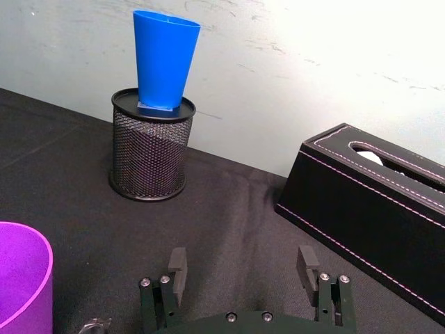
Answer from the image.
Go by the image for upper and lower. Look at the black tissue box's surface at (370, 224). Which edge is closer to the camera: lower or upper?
upper
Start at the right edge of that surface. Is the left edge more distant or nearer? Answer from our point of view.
more distant
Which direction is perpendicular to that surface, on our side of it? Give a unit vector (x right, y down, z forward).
[-0.65, 0.30, -0.70]
